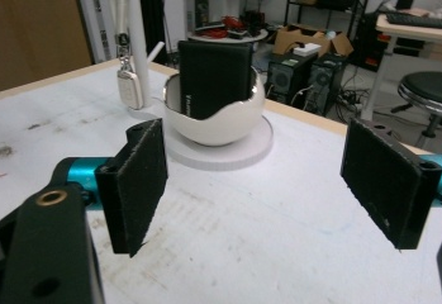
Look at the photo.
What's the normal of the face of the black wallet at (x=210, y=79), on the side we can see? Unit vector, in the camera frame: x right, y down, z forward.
x=-0.41, y=0.29, z=-0.87

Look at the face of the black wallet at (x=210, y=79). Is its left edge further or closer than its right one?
further

